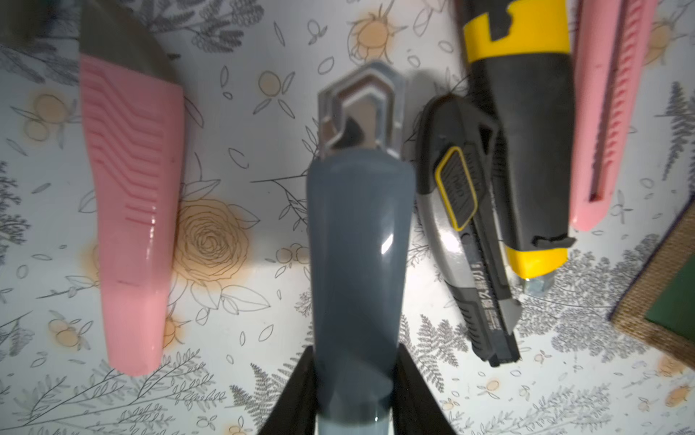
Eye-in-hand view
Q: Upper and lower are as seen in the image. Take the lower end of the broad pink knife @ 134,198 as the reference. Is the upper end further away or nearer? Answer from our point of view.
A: Nearer.
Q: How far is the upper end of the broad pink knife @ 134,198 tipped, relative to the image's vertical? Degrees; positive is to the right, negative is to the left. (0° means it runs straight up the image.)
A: -1
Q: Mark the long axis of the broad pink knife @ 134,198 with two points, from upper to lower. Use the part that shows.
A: 131,7 and 137,377
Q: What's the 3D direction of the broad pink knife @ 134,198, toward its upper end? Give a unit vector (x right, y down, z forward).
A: (0.22, -0.93, -0.28)
